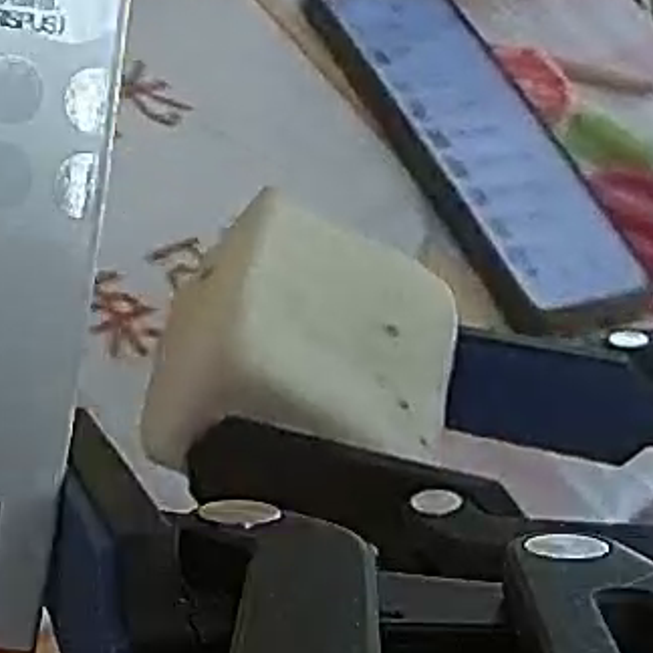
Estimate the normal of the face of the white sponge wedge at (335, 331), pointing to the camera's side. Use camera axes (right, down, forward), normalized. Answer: [0.53, -0.63, -0.56]
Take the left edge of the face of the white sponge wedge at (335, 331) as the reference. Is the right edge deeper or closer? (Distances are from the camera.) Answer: Deeper.
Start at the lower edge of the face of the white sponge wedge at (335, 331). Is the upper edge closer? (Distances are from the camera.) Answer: No.
